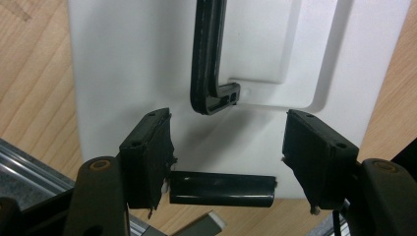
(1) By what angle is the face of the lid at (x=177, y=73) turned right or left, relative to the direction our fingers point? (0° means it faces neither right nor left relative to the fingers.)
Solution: 5 deg right
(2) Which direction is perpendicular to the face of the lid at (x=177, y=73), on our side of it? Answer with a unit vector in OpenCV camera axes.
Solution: [0.08, 0.26, -0.96]
